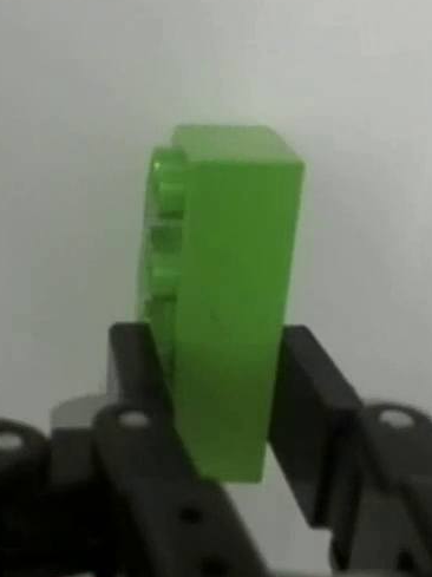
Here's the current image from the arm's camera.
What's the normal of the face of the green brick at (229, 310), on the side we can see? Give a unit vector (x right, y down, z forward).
x=0.15, y=0.33, z=-0.93

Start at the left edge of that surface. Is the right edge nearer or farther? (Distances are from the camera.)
Farther

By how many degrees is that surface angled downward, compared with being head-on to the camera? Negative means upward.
21

